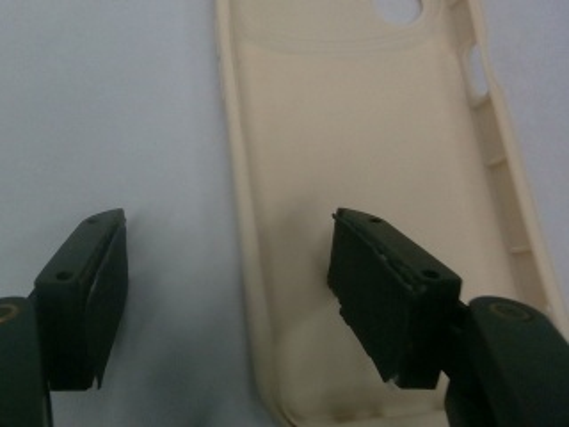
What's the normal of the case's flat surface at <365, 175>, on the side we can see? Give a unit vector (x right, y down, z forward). x=0.27, y=-0.21, z=-0.94
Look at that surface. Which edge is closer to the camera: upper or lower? lower
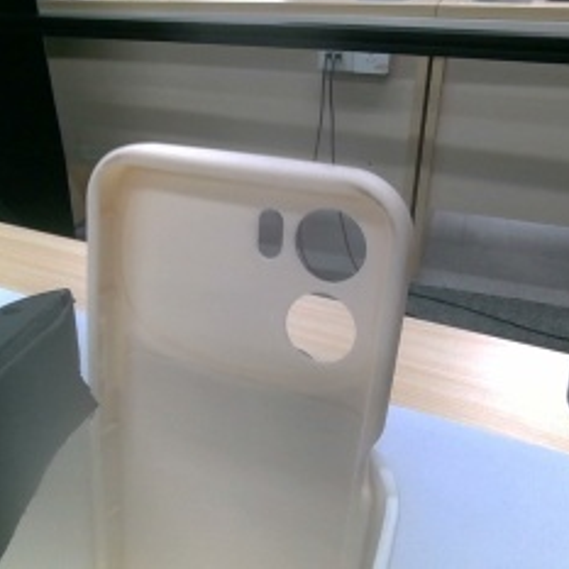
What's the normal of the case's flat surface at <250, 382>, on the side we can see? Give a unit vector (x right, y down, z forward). x=-0.32, y=0.29, z=-0.90
